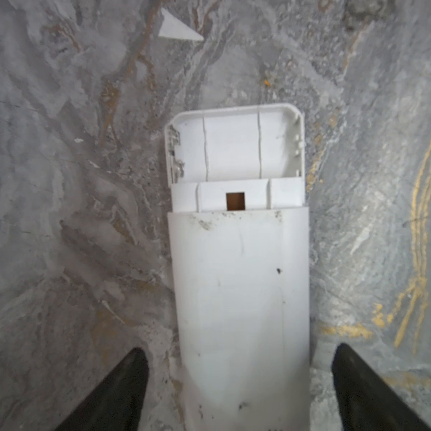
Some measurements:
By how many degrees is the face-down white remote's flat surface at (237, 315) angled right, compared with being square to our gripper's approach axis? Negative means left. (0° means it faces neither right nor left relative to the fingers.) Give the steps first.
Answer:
Normal (right, down, forward): [-0.19, 0.12, -0.98]
Fingers: [0.07, -0.43, 0.90]
Result: -6
